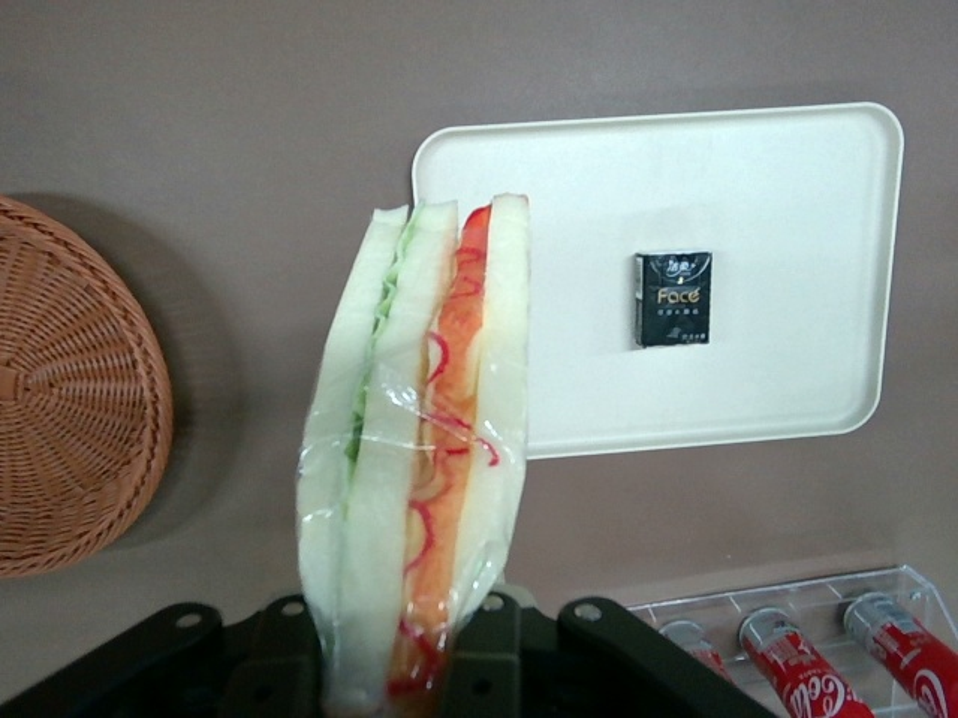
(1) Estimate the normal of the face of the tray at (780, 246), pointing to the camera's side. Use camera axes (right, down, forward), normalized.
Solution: x=0.04, y=0.22, z=-0.97
